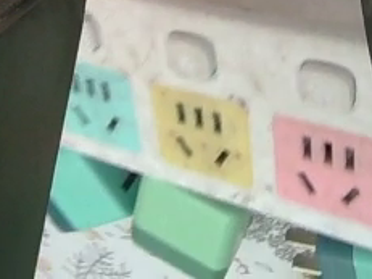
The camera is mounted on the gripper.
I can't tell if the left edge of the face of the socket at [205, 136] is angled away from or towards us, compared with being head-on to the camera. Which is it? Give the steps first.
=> Normal (right, down, forward): (-0.47, 0.66, -0.60)
Result: away
